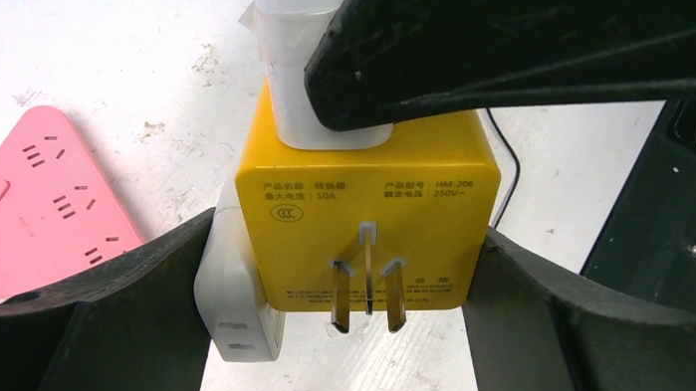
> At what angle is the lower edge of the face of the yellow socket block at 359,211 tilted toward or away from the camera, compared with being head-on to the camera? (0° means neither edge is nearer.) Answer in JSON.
{"direction": "away", "degrees": 42}
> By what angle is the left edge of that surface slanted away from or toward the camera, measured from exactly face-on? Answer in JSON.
{"direction": "toward", "degrees": 2}
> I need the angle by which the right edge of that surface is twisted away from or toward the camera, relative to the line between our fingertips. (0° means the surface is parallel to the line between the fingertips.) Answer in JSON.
{"direction": "away", "degrees": 2}
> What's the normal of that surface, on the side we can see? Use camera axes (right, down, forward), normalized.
(0.01, 0.64, -0.77)
